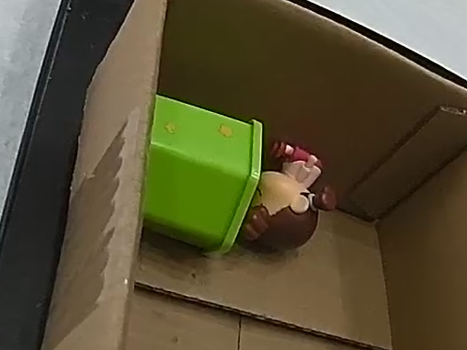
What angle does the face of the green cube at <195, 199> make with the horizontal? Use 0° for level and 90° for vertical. 63 degrees
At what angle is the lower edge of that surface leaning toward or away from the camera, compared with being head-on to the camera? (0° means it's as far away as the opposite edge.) away by 29 degrees
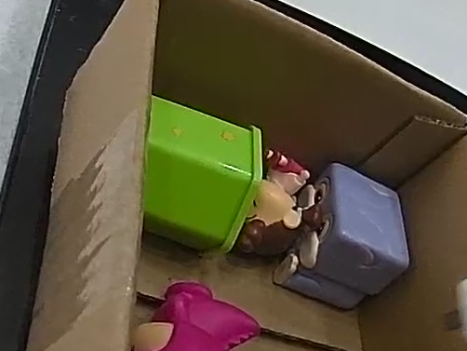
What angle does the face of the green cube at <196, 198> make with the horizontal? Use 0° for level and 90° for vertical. 58 degrees
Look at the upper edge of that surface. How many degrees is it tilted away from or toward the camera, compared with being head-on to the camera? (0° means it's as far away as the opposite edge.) toward by 22 degrees
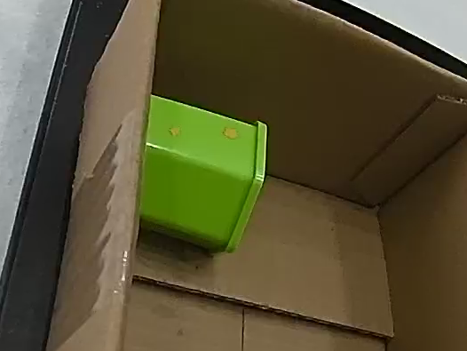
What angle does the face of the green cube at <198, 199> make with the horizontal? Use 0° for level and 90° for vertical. 73 degrees
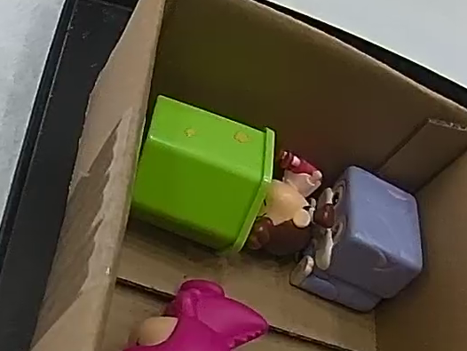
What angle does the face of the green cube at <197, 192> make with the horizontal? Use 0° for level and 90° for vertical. 63 degrees
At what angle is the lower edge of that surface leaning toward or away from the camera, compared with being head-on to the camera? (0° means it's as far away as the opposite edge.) away by 25 degrees
